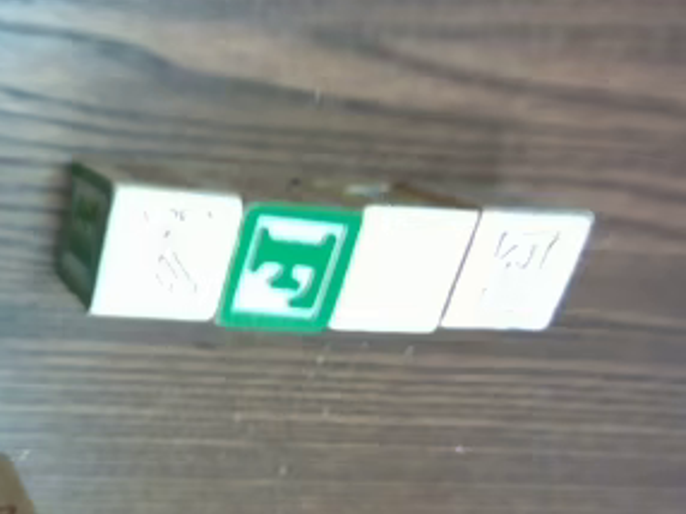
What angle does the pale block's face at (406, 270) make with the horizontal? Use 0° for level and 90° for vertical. 0 degrees
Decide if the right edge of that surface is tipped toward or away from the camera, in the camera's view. away
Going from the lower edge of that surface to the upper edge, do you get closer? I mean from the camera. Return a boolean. true
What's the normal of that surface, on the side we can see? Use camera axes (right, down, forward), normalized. (0.56, 0.31, -0.77)
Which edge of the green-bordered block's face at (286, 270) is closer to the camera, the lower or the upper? upper
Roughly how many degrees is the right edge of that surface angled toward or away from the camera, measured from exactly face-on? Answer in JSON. {"direction": "away", "degrees": 33}
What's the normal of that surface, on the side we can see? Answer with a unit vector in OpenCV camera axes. (0.56, 0.29, -0.77)
